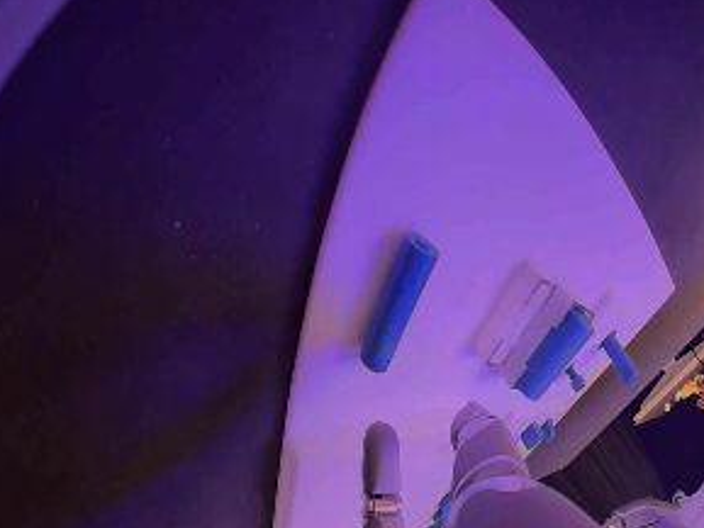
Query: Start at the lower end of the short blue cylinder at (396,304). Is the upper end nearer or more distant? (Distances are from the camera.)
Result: nearer
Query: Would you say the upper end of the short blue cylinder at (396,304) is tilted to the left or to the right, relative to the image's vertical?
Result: right
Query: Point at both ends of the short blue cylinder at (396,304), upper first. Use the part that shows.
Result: (424,239) and (371,369)
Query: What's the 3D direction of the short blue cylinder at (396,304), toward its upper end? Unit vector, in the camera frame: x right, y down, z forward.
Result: x=0.33, y=-0.87, z=-0.38
